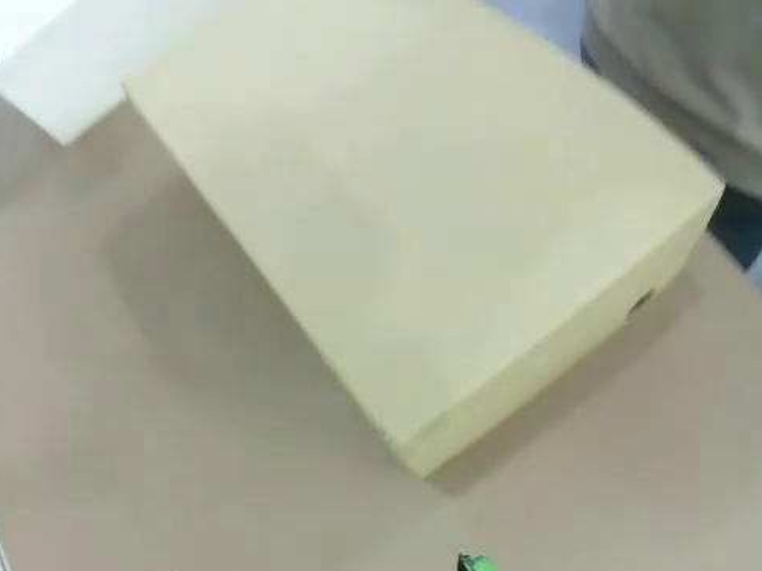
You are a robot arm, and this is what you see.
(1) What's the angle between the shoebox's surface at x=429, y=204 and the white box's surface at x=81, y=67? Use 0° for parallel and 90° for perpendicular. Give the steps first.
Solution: Normal (right, down, forward): (-0.19, -0.43, -0.88)
Other normal: (0.58, 0.73, -0.37)
Result: 85°.
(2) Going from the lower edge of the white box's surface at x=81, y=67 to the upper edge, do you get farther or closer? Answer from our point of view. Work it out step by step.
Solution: Normal (right, down, forward): (0.58, 0.73, -0.37)
Result: Closer.
